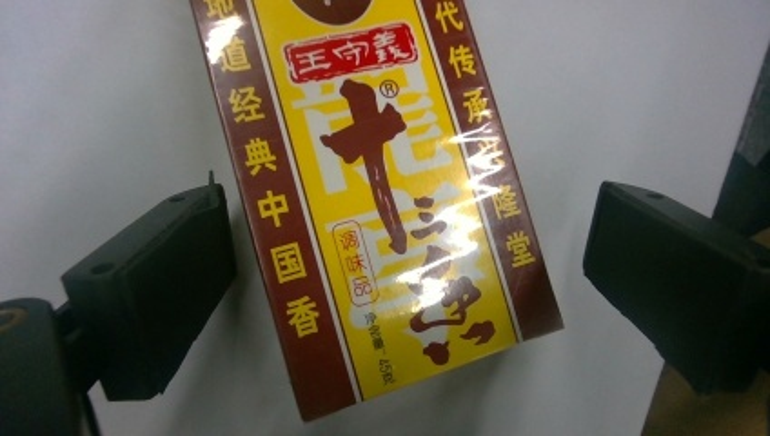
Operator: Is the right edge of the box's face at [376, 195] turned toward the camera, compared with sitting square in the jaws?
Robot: no
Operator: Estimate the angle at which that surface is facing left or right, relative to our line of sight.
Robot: 9 deg right
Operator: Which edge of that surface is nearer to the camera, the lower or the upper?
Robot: the lower edge
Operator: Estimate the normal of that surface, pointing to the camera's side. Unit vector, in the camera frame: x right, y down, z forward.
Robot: [0.18, -0.11, -0.98]
